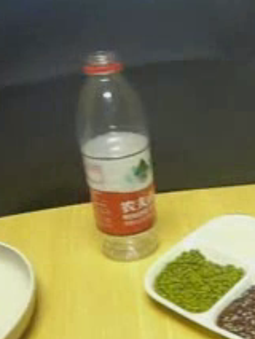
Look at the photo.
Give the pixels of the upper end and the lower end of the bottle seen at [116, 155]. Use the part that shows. [100, 51] and [130, 260]
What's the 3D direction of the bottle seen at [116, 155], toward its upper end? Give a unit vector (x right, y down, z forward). x=-0.11, y=-0.96, z=-0.27
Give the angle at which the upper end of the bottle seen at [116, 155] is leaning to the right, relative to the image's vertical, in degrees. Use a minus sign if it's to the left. -8
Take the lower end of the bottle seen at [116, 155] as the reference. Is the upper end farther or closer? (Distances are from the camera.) Closer.
